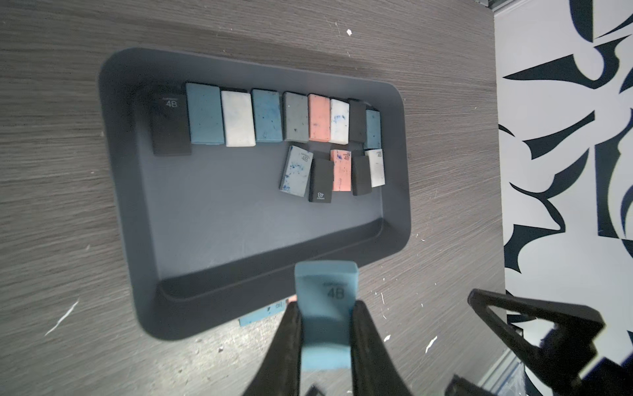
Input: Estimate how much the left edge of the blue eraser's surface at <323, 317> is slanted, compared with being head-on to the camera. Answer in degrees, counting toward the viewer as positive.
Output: 3
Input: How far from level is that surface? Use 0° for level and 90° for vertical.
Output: 31°
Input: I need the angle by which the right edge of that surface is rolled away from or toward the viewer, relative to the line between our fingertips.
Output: away from the viewer by 2°
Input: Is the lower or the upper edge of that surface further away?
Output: the lower edge
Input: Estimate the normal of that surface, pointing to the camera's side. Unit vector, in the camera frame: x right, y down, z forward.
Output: [0.01, 0.24, -0.97]
